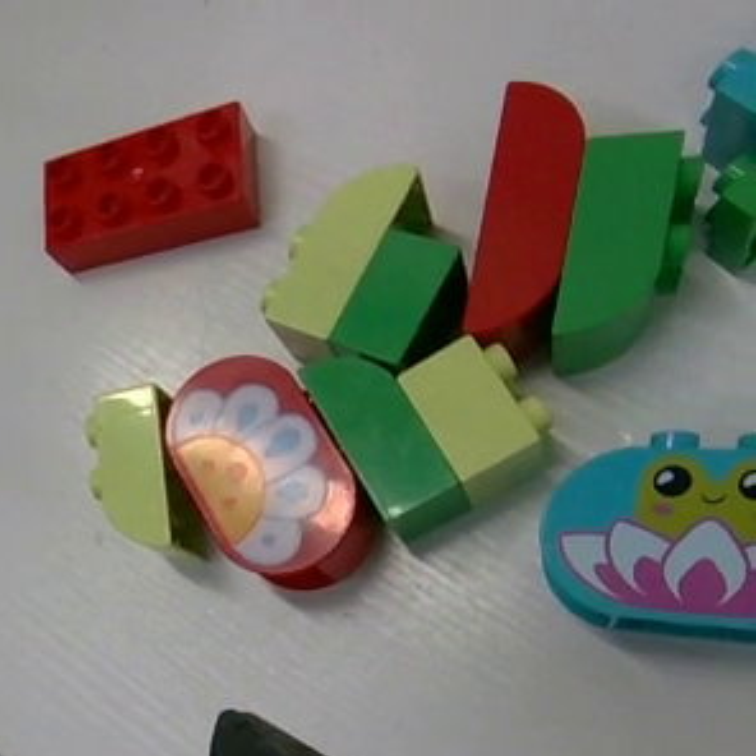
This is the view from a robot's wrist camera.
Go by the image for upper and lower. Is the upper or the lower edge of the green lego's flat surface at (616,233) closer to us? Lower.
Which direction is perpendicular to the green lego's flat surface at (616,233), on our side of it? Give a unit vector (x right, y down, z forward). (-0.16, -0.30, -0.94)
